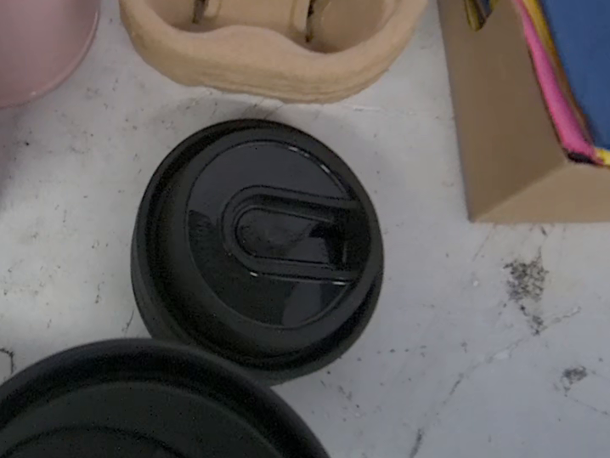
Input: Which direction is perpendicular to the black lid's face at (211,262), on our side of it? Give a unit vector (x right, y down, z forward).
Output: x=0.39, y=-0.28, z=-0.88
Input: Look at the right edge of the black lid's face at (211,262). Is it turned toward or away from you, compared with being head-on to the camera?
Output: Away.
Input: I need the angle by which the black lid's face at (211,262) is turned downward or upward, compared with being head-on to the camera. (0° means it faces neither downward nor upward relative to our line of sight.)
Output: 14 deg up.
